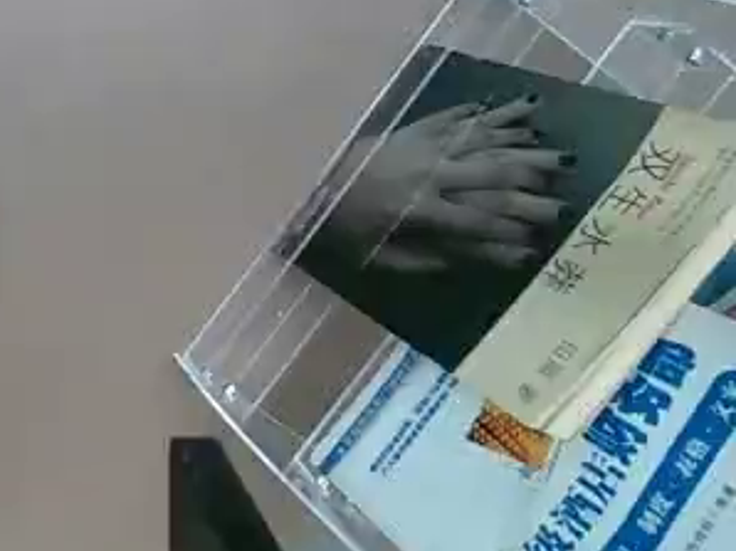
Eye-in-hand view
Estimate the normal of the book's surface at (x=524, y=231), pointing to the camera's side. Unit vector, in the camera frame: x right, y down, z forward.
x=-0.56, y=-0.45, z=-0.69
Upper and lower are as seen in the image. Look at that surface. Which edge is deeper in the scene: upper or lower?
Upper.
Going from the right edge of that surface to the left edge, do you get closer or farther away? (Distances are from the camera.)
Farther away.
